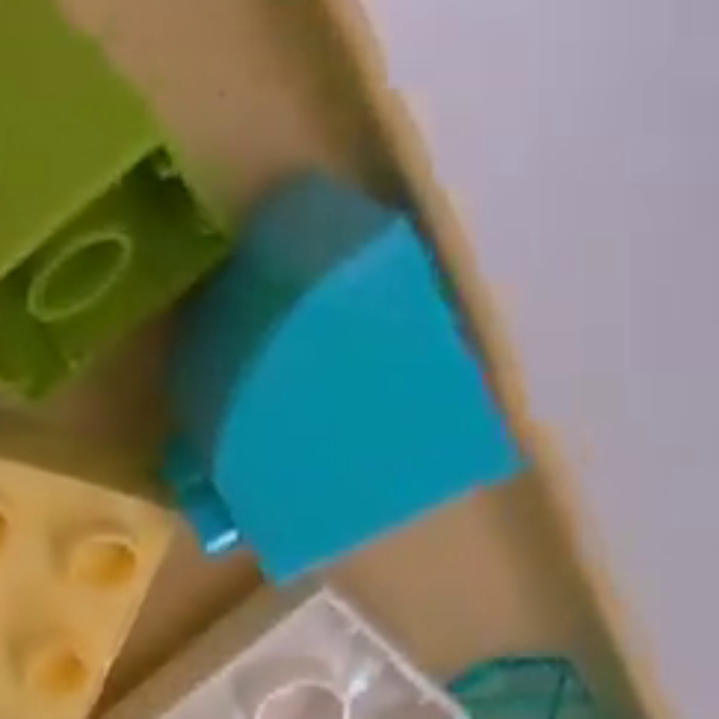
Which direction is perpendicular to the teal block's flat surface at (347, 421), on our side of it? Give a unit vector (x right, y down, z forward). [0.32, 0.34, -0.89]
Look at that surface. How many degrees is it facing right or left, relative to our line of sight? 19° right
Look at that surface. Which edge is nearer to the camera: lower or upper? the upper edge
